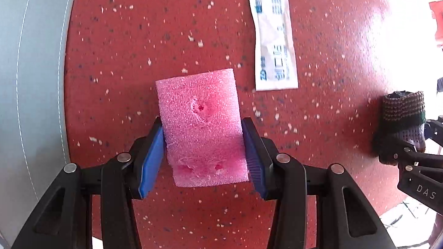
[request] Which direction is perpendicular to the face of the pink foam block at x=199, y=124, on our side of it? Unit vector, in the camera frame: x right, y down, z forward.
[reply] (0.03, 0.17, -0.98)
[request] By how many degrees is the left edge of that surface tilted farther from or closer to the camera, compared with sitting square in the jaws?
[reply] Farther from the camera by 4°
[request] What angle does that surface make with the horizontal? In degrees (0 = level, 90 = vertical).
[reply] 6°
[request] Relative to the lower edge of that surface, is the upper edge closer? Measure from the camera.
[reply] Yep
